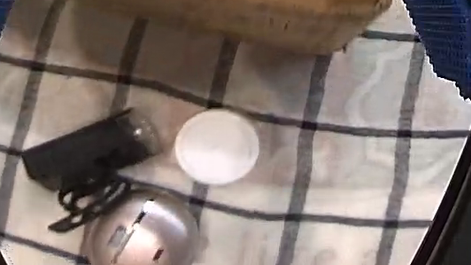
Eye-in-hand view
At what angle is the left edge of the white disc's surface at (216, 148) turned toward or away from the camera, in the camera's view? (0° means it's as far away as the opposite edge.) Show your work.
Normal (right, down, forward): [-0.06, 0.09, -0.99]
Result: 5° away from the camera.
